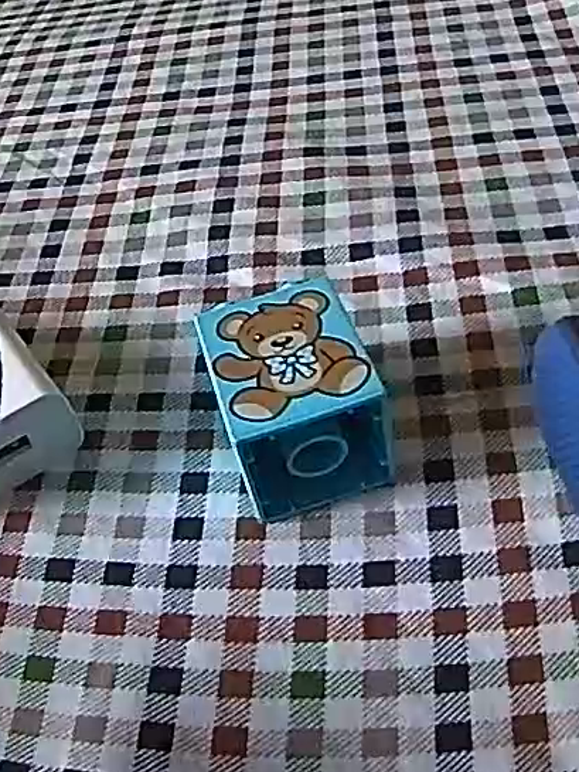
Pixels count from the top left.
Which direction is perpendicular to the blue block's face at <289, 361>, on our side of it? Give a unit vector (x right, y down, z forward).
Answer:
[-0.15, -0.64, -0.75]
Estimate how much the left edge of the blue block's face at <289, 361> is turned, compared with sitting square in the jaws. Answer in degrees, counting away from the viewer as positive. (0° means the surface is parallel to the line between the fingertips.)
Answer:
10
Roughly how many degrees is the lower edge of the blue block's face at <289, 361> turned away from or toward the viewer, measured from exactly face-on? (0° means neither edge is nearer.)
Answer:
toward by 42°
